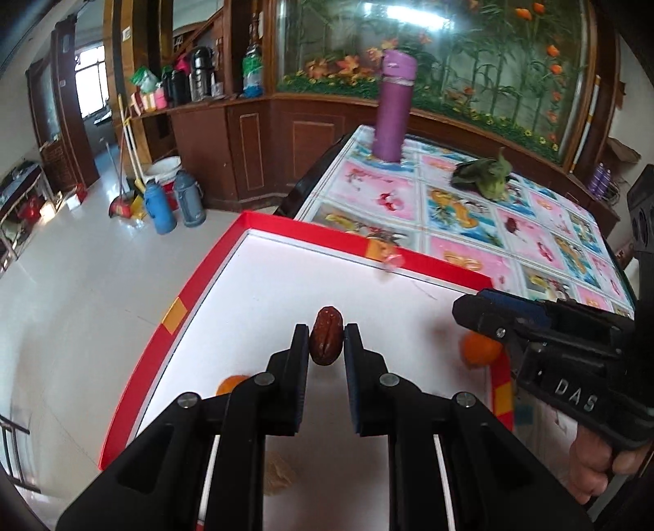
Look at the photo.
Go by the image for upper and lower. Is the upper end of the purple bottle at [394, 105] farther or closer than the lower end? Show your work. Ends: upper [403, 51]; lower [384, 161]
Axis, lower to upper (right, down, forward): (0.06, -0.66, -0.74)
Result: closer
